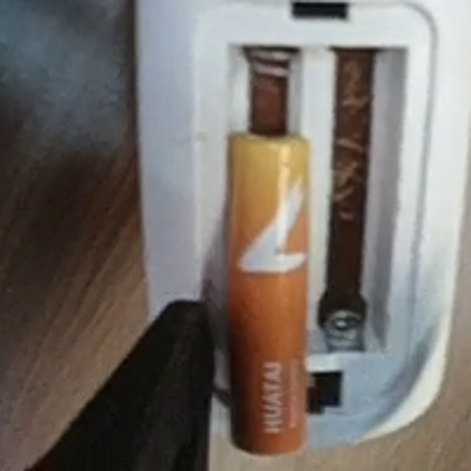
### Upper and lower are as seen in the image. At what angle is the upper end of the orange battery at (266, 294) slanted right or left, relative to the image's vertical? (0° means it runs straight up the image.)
left by 1°

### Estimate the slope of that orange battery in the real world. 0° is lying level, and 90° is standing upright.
9°

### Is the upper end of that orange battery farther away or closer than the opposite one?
closer

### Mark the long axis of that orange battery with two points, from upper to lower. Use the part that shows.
(263, 135) and (270, 453)

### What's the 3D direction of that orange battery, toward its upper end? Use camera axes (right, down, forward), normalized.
[-0.02, -0.95, -0.32]

